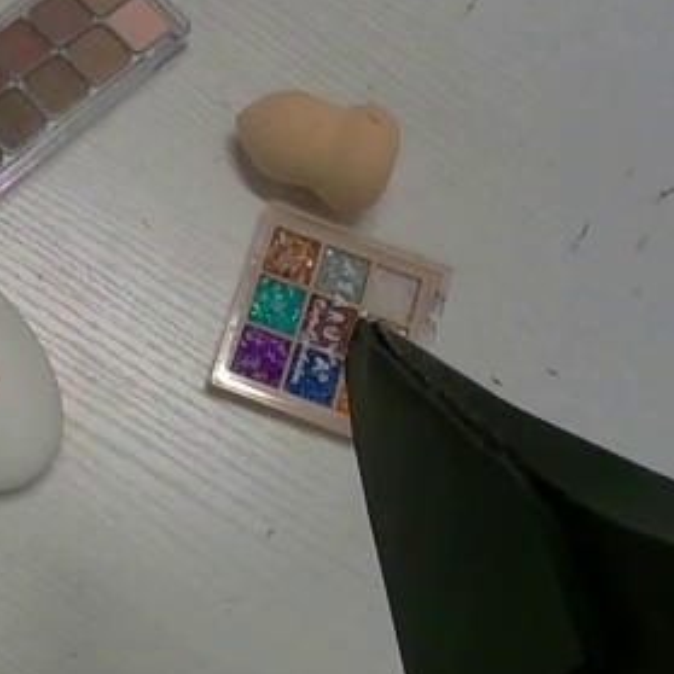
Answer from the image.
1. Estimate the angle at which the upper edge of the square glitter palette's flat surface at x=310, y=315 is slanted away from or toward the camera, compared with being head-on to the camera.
15 deg away
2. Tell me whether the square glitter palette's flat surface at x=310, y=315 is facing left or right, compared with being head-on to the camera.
right
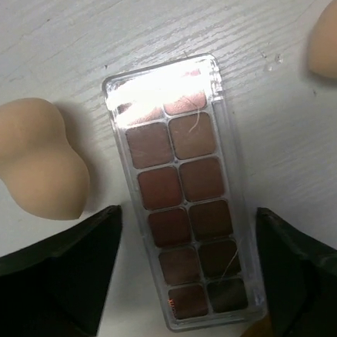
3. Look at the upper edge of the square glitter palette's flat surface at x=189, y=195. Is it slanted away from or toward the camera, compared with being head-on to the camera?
toward
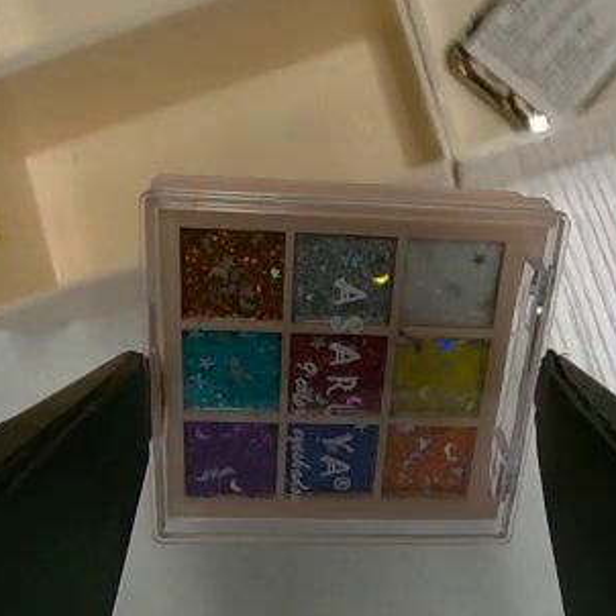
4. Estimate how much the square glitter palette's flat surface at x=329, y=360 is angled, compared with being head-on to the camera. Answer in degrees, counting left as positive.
-2
